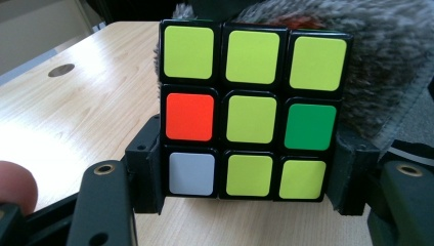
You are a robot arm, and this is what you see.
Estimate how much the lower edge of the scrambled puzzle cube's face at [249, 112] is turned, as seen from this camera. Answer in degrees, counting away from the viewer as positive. 11
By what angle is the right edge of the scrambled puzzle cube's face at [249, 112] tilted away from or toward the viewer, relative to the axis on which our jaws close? 0 degrees
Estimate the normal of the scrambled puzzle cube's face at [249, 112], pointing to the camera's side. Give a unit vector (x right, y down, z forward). (-0.01, 0.24, -0.97)
